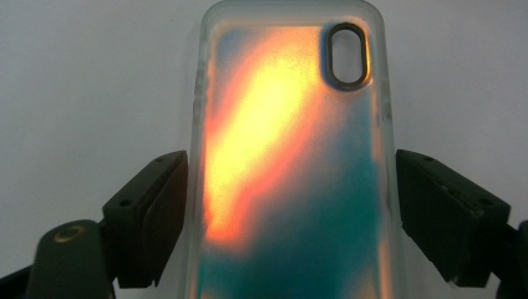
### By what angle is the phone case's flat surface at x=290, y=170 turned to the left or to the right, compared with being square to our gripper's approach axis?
left by 4 degrees

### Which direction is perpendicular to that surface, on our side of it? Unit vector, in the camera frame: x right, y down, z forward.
x=-0.06, y=-0.19, z=-0.98

